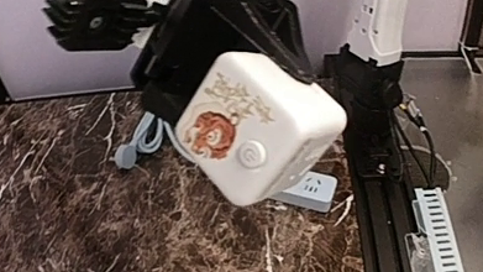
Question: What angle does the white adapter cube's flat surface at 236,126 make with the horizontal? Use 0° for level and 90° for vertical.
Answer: 58 degrees.

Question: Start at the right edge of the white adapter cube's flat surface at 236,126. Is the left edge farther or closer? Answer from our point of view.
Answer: Farther.

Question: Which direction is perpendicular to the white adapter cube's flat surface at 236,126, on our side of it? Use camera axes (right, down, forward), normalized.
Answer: [-0.54, 0.12, -0.83]

